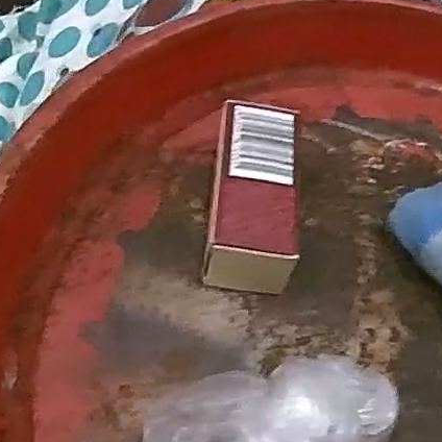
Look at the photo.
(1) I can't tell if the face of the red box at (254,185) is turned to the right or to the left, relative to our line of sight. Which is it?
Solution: Right.
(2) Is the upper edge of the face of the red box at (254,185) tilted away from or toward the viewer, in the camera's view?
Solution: Away.
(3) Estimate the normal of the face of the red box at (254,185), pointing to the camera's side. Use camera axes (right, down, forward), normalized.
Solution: x=0.15, y=-0.50, z=-0.85
